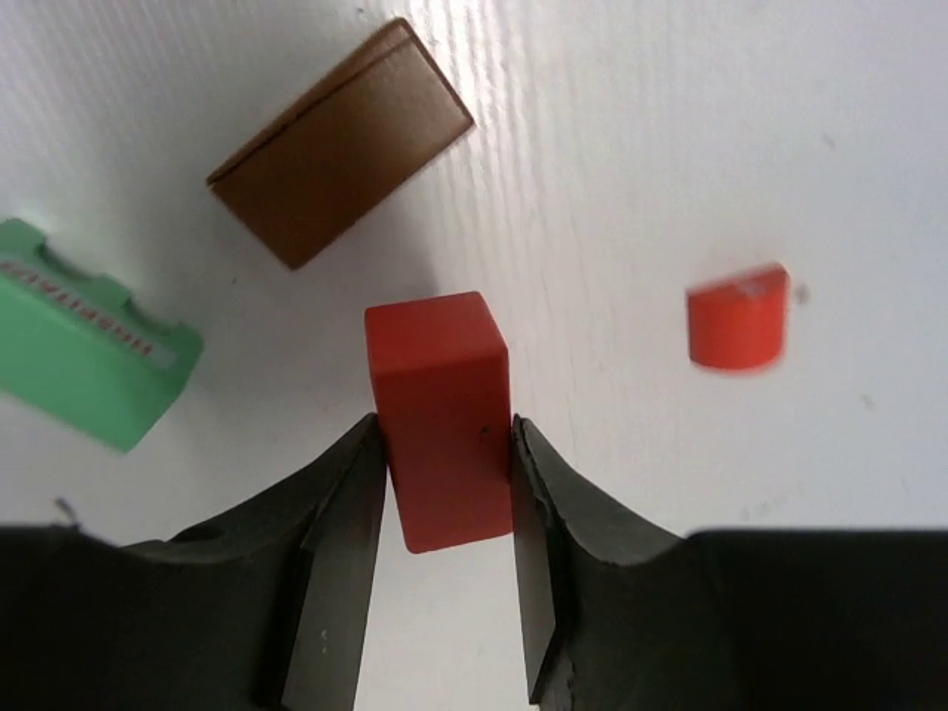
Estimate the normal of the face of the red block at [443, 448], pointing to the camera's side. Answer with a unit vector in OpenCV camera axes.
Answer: x=0.18, y=0.53, z=-0.83
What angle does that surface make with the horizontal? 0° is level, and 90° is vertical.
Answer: 4 degrees
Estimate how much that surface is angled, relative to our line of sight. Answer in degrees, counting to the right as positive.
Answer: 10
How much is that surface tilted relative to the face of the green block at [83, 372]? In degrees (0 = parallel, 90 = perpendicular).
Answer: 6 degrees
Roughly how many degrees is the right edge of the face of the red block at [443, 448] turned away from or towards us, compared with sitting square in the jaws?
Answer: 11 degrees away
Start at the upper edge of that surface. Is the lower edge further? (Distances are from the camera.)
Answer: Yes
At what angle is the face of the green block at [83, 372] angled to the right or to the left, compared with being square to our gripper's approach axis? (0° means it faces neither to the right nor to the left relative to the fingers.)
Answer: 14 degrees right
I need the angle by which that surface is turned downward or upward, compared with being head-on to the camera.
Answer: 29 degrees down
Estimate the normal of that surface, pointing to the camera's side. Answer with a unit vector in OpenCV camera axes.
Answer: x=0.21, y=0.44, z=-0.87
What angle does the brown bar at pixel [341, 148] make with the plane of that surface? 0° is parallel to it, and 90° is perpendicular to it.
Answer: 2 degrees
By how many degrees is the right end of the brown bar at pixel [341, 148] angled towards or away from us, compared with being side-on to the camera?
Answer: 6 degrees towards
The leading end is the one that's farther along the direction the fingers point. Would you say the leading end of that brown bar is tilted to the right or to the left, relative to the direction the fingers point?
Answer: Right
